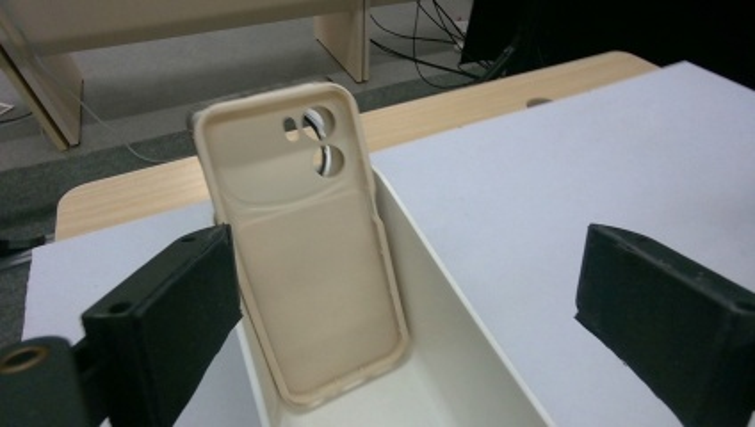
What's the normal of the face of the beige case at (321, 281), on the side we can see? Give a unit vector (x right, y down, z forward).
[0.30, 0.09, -0.95]
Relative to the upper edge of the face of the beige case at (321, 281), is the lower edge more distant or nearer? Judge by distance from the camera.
more distant
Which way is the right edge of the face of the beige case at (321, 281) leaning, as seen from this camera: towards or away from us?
away
